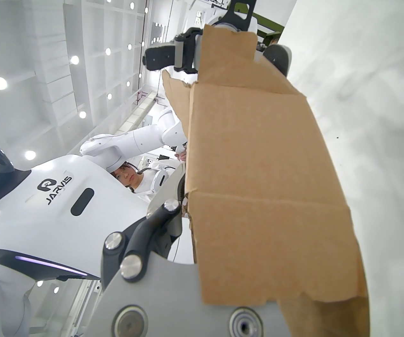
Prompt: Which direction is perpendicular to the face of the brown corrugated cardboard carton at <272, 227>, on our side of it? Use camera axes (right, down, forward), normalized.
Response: x=0.06, y=-0.35, z=-0.94

